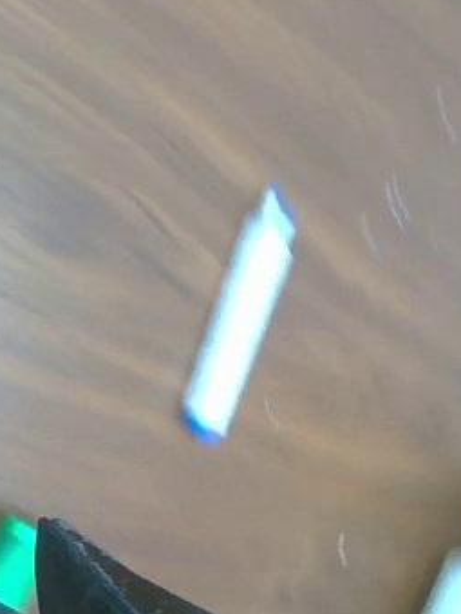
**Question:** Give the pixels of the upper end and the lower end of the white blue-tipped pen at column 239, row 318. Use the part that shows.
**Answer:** column 287, row 187 and column 196, row 438

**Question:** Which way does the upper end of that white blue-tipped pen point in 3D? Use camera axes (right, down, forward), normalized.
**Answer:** (0.29, -0.94, 0.19)

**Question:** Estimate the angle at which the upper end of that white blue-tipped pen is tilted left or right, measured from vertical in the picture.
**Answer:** right by 20°

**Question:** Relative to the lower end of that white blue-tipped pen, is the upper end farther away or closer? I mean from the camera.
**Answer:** farther away

